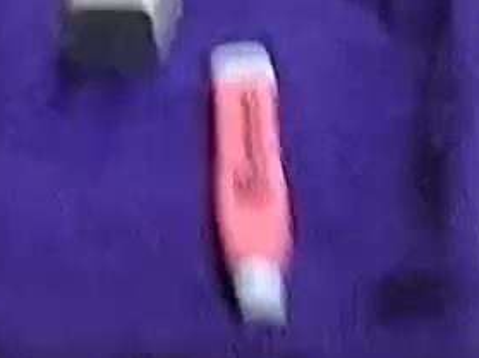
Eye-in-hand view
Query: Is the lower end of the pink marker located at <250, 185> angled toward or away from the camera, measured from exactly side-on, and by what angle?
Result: toward the camera by 47 deg
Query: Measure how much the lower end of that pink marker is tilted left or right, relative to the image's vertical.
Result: right by 4 deg
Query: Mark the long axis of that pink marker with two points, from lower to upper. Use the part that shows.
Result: <259, 325> and <239, 44>
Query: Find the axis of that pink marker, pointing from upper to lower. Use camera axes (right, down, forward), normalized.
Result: x=0.04, y=0.69, z=-0.72
